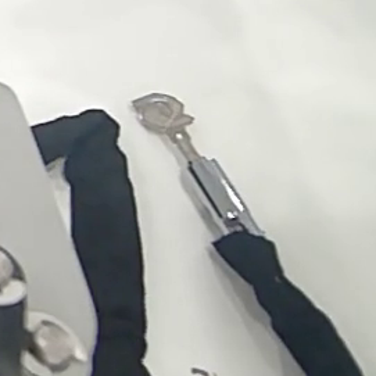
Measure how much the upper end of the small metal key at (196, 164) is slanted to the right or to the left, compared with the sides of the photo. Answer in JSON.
{"direction": "left", "degrees": 32}

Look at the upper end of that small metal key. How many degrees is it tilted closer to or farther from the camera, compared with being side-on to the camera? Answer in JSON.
{"direction": "farther", "degrees": 25}

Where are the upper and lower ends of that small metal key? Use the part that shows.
(150, 91) and (243, 242)

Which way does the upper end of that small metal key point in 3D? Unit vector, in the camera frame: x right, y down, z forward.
(-0.39, -0.83, 0.41)

